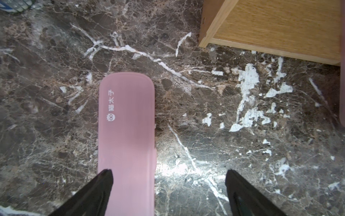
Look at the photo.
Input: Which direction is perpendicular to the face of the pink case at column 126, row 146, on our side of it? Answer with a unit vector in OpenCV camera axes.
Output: x=0.06, y=0.02, z=-1.00
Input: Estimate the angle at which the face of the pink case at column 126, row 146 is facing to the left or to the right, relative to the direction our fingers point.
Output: right by 2 degrees
